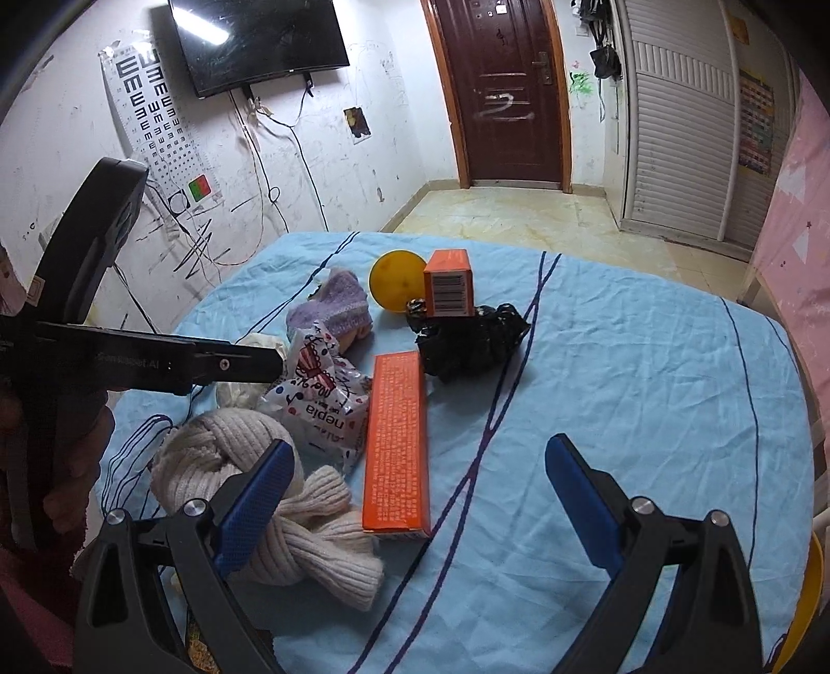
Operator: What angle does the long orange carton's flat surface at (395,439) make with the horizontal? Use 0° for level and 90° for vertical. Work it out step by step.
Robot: Normal (right, down, forward): [-0.17, -0.71, -0.68]
Up: [-0.18, -0.70, -0.69]
Result: 1°.
